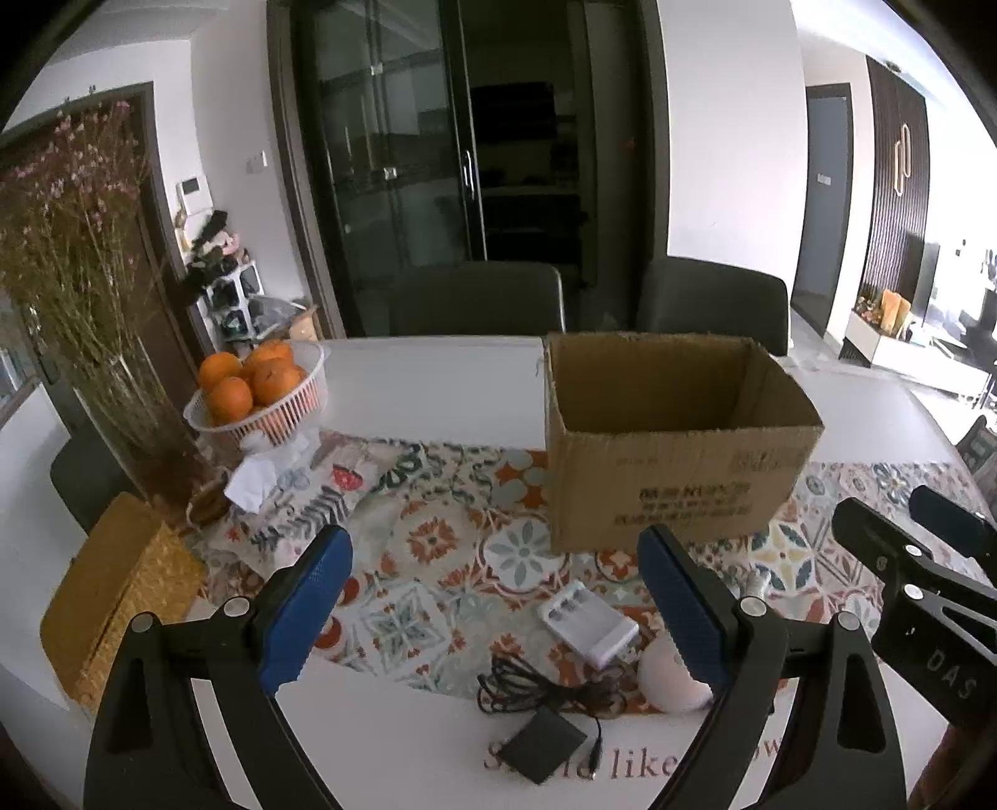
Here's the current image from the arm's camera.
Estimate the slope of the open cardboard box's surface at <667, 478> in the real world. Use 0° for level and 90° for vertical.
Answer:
89 deg
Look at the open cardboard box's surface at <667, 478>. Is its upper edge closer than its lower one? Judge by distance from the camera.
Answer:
yes
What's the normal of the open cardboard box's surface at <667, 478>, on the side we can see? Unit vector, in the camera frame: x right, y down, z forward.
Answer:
[-0.03, 0.61, -0.79]
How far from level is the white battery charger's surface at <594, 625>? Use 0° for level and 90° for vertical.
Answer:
17 deg
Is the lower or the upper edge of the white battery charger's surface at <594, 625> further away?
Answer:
the upper edge
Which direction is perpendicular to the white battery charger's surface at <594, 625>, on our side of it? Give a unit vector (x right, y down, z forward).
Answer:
[-0.26, -0.89, -0.37]
